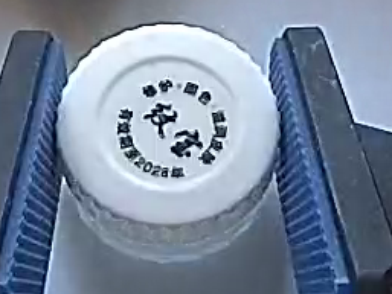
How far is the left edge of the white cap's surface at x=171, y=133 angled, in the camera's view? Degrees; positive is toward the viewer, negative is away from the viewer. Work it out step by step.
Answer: Normal (right, down, forward): (-0.05, -0.32, -0.95)
Result: -4
